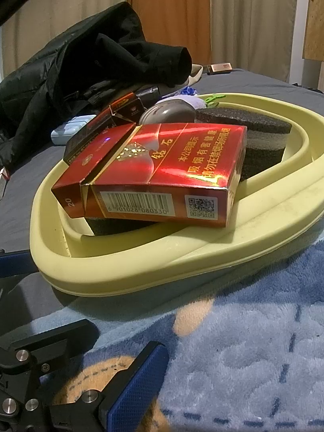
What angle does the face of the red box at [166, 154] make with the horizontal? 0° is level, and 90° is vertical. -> 10°
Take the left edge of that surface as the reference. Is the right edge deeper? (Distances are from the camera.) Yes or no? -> No
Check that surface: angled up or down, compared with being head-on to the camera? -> Up
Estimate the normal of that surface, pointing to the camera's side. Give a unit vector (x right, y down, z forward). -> (-0.20, -0.69, -0.70)
